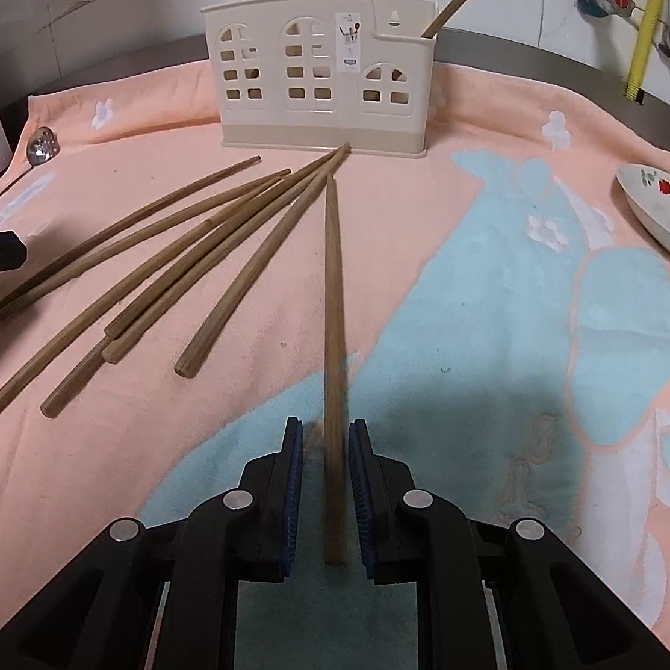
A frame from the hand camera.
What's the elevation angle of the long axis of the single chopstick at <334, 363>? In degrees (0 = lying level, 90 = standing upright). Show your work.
Ends: upper <331, 161>; lower <335, 564>
Axis, lower to upper (right, down, forward): (-0.01, -0.77, 0.63)
Up: (0.00, -0.64, -0.77)
Result: 0 deg
